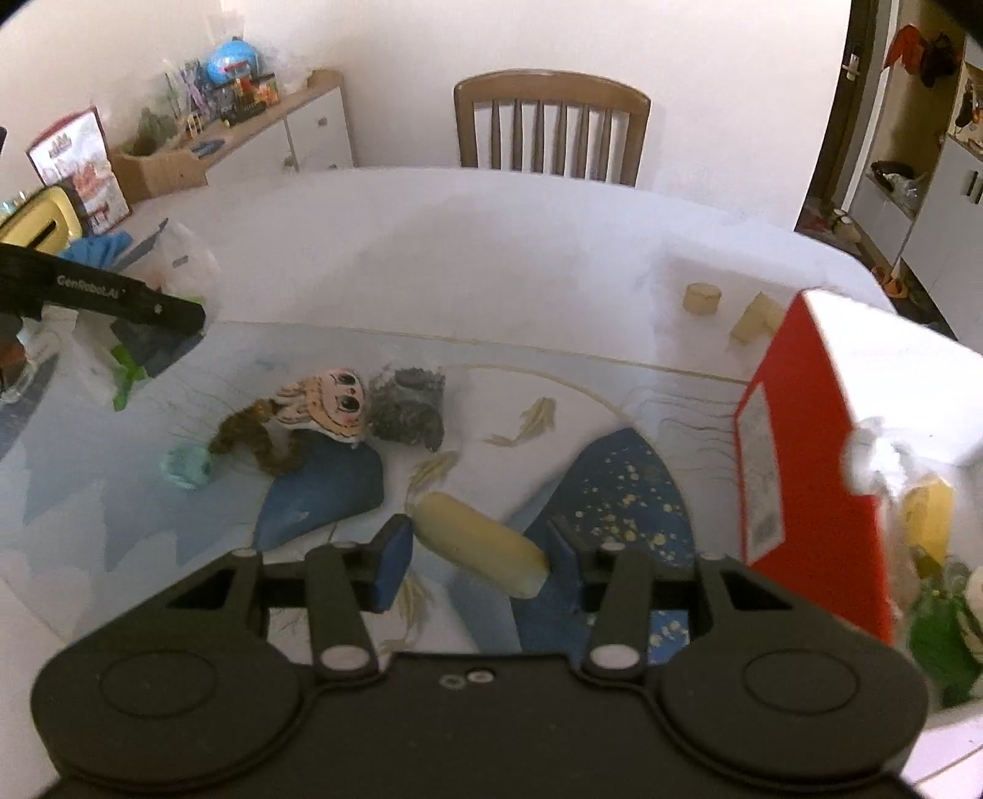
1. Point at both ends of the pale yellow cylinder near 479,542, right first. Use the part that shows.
545,583 and 413,500
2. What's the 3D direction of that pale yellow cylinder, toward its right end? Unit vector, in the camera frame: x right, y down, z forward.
x=0.84, y=0.45, z=-0.31
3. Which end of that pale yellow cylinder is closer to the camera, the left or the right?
Right.
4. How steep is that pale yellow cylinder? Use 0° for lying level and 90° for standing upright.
3 deg.
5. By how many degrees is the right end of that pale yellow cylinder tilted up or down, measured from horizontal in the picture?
Down by 32 deg.
